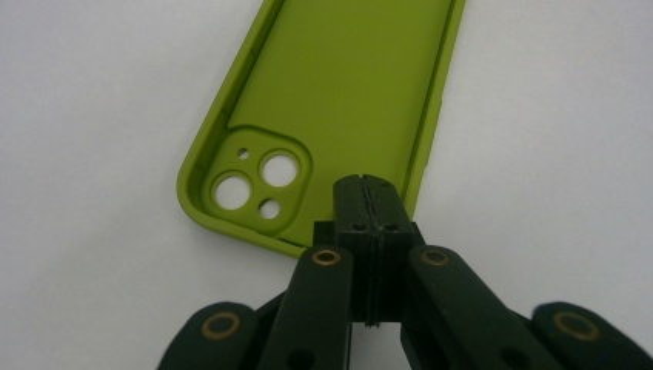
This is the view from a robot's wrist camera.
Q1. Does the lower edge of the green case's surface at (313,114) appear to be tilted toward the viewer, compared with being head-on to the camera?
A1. yes

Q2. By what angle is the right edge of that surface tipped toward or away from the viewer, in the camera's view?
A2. 1° away from the viewer

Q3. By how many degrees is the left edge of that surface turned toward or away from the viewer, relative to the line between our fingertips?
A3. 3° toward the viewer

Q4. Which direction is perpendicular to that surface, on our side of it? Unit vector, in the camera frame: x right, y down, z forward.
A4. [0.05, -0.26, -0.96]

